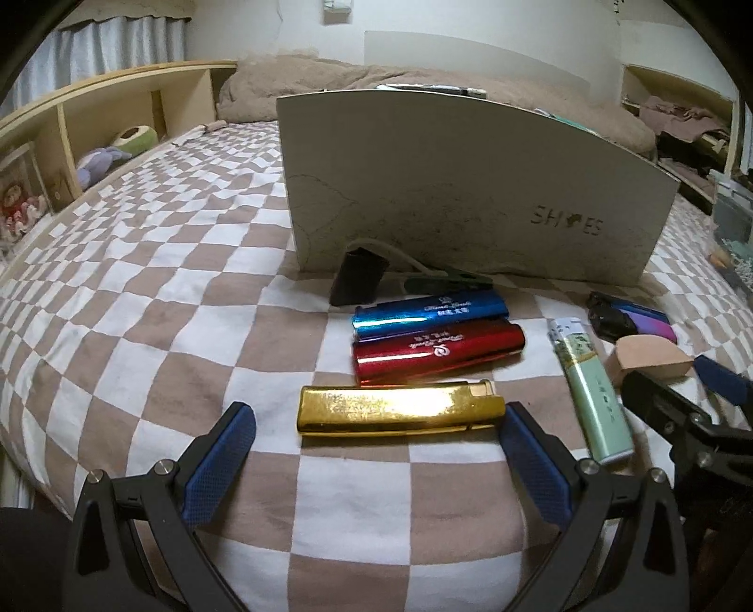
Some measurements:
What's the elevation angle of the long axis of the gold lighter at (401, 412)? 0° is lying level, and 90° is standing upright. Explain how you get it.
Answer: Ends: right (505, 403); left (296, 412)
Axis, left to right (right, down, forward): x=1.00, y=-0.02, z=0.03
Up: x=0.00, y=-0.72, z=-0.69
Result: 1 degree
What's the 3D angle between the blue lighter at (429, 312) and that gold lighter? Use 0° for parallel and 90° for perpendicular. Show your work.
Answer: Ends: right (506, 299); left (352, 326)
Axis, left to right (right, down, forward): x=0.97, y=-0.17, z=0.17
Other ends: right (505, 403); left (296, 412)
Other axis, left to right: x=1.00, y=-0.02, z=0.03
Result: 12 degrees
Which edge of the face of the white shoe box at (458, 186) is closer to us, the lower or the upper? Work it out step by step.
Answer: Normal (right, down, forward): x=-0.01, y=0.68, z=-0.73
Result: upper
